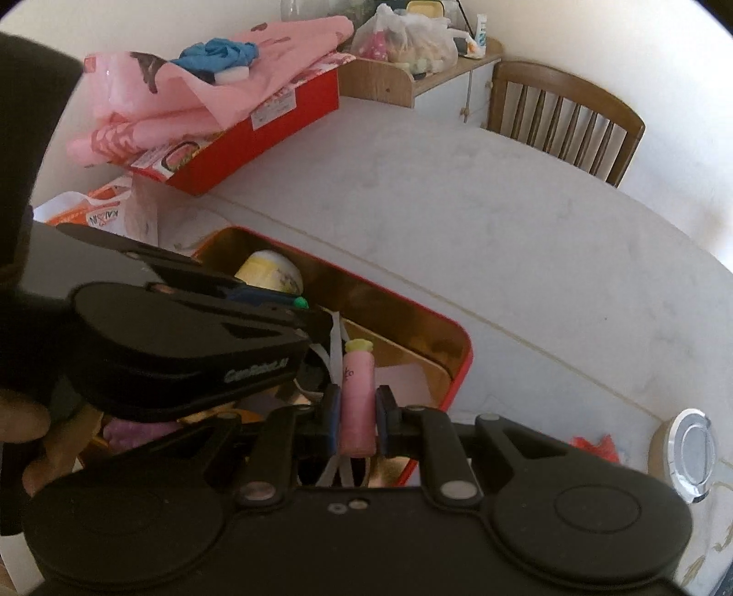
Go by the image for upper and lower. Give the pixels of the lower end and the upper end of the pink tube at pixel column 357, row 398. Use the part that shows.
column 358, row 457 and column 357, row 339

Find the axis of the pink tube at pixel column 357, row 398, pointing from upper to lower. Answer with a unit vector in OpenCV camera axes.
[0.02, 0.57, -0.82]

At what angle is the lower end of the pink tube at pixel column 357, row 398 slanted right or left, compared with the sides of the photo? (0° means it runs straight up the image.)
0°.

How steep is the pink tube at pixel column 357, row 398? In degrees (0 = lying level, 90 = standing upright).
19°.

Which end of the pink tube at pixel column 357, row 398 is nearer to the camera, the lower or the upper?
The lower end.

